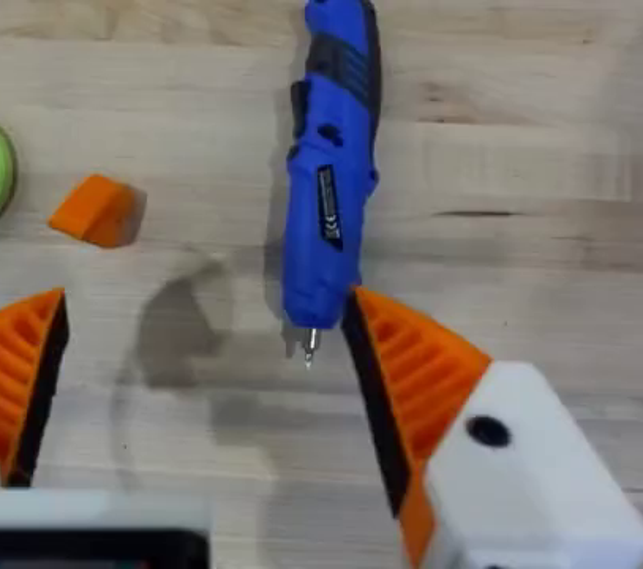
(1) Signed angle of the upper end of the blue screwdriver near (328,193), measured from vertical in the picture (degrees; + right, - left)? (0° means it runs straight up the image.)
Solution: 6
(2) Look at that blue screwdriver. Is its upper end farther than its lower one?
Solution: Yes.
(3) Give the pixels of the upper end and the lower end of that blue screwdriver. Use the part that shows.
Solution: (348,0) and (310,367)
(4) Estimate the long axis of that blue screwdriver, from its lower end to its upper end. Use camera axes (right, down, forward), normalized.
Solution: [0.10, -0.99, 0.07]
